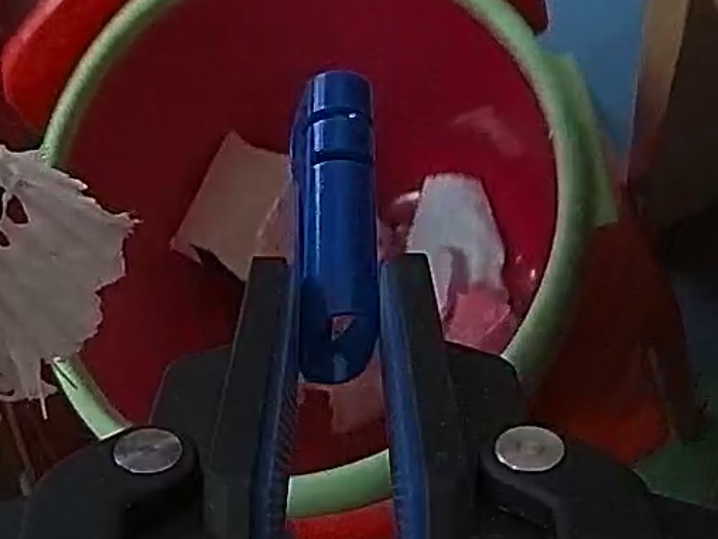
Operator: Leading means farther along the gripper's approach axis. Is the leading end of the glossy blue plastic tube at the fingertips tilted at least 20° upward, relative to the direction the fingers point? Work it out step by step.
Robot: Ends: upper 331,71; lower 337,387
Axis, lower to upper (right, down, forward): x=-0.03, y=-0.93, z=0.37
Fingers: x=-0.01, y=-0.48, z=0.88
Result: yes
